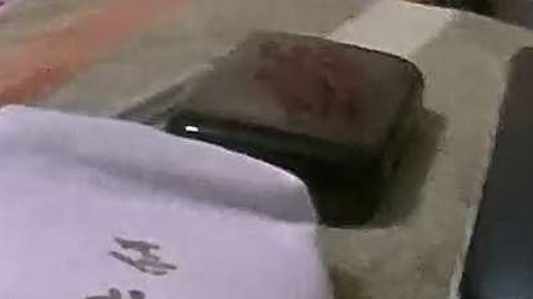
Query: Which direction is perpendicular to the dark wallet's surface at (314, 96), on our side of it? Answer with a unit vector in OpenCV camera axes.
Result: [0.05, -0.83, -0.56]
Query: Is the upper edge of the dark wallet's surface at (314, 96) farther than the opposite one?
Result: yes
